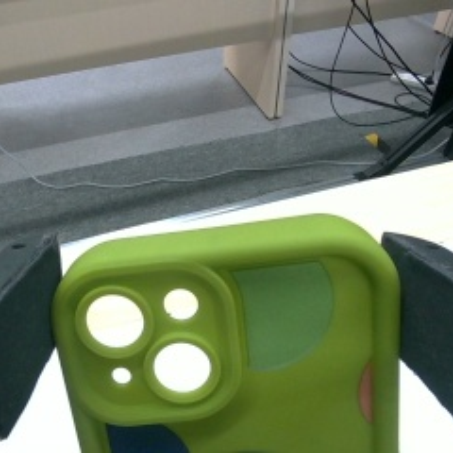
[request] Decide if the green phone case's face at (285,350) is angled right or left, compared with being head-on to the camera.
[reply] right
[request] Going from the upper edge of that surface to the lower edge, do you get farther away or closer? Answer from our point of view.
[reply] farther away
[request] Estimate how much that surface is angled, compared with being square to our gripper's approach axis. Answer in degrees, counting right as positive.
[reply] -1
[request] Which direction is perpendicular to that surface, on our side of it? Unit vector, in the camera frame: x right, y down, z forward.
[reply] [0.09, 0.19, -0.98]
